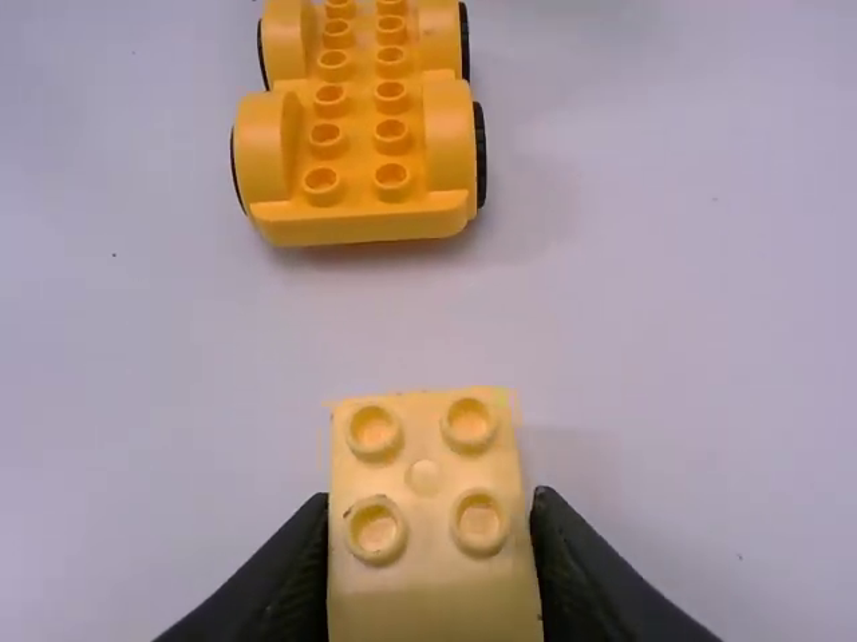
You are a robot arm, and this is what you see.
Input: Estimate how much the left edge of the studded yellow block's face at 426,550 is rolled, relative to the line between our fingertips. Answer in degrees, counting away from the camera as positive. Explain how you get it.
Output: Normal (right, down, forward): x=0.03, y=-0.51, z=-0.86
Line between the fingertips: x=1.00, y=-0.01, z=-0.01
Result: -3
